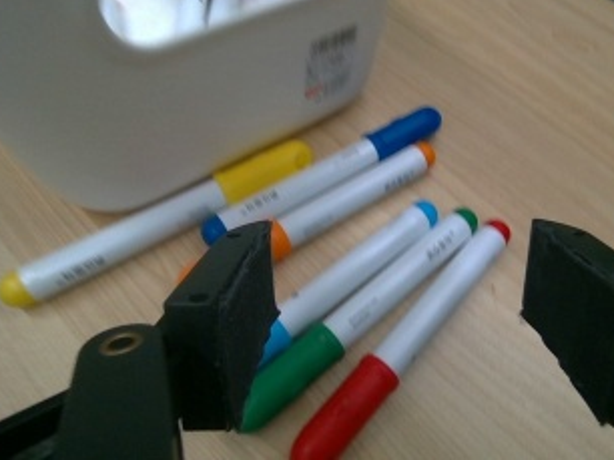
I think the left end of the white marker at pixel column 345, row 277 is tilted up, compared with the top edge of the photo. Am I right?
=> no
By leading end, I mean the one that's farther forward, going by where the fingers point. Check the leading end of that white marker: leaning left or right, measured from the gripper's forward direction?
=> right
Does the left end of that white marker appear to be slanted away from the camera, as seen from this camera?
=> no
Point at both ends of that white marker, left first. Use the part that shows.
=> column 252, row 352 and column 433, row 206
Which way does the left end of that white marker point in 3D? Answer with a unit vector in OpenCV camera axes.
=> (-0.78, 0.56, -0.30)
